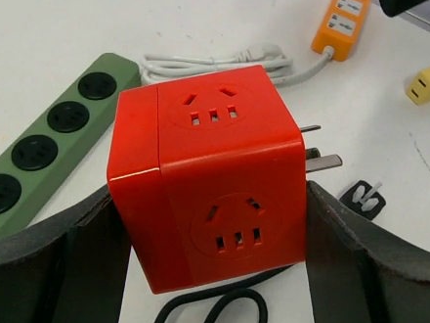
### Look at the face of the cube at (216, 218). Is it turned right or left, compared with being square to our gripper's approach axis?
Right.

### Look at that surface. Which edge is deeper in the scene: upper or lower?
The lower edge.

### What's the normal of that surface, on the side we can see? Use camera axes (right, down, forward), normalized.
x=0.11, y=0.57, z=-0.81

